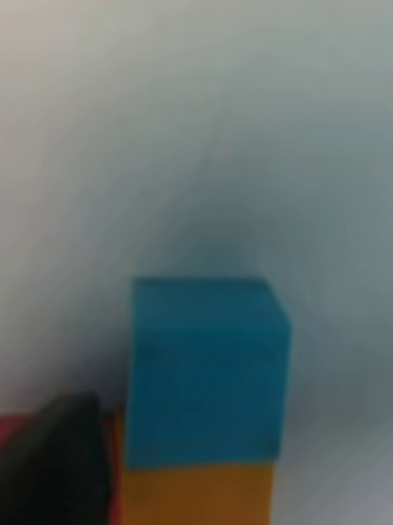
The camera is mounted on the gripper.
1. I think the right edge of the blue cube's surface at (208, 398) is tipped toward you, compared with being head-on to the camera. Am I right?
Nope.
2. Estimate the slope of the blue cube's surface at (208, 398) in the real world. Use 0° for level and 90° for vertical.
5 degrees.
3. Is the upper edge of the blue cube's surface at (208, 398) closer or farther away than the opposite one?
Closer.
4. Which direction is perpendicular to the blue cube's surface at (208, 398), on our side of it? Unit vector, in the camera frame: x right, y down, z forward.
(0.16, 0.18, -0.97)
